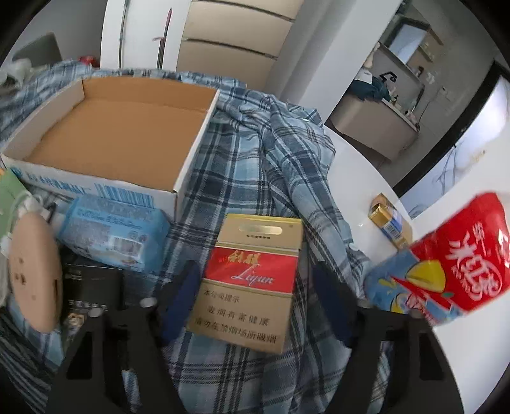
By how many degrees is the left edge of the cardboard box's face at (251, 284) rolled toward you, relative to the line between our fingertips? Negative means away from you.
-6
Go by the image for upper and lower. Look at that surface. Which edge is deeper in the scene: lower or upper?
the upper edge
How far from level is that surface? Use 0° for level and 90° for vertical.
26°
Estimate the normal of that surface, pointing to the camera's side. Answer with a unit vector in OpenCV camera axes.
[-0.10, -0.62, -0.78]
